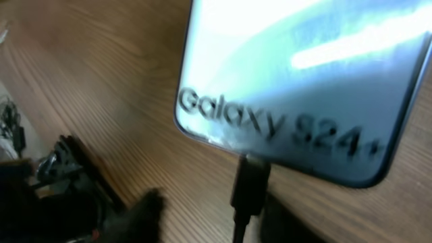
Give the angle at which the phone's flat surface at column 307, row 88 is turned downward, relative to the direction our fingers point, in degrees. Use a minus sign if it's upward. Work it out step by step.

Normal (right, down, forward): [-0.37, 0.12, -0.92]
Fingers: [0.00, -0.42, 0.91]
Result: -17

